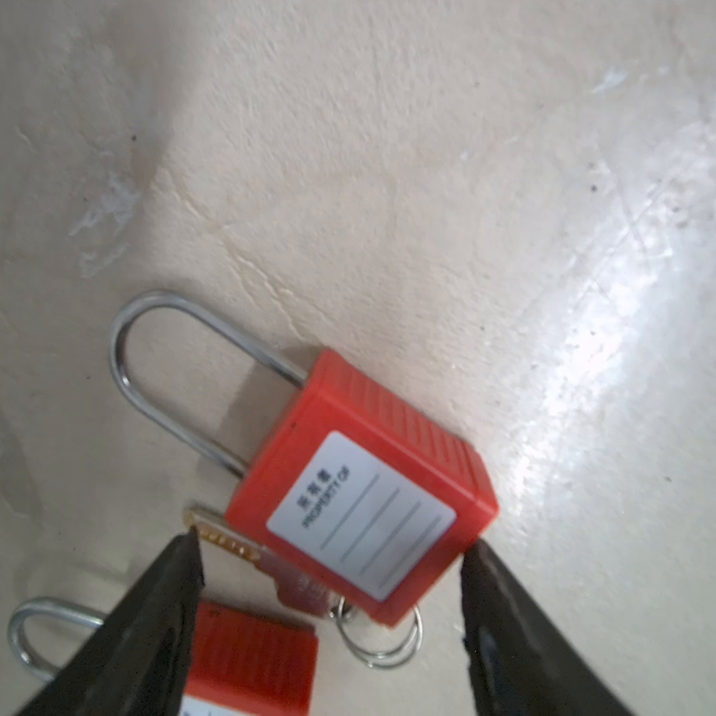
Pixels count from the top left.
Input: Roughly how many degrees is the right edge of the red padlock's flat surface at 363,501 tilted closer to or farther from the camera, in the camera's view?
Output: 3° closer.
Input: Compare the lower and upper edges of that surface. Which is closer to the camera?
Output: Upper.
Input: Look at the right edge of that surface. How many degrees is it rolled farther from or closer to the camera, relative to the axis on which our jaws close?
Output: 7° closer.
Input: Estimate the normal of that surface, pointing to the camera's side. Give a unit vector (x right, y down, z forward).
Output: [-0.05, 0.35, -0.93]
